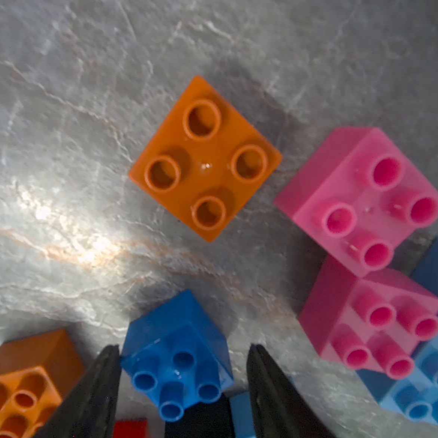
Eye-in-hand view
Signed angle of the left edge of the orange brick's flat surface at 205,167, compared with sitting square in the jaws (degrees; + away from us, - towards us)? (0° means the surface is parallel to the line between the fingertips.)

-2

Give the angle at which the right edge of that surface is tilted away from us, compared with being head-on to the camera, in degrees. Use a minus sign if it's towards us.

6

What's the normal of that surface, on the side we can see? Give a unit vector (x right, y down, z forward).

x=0.16, y=0.32, z=-0.93

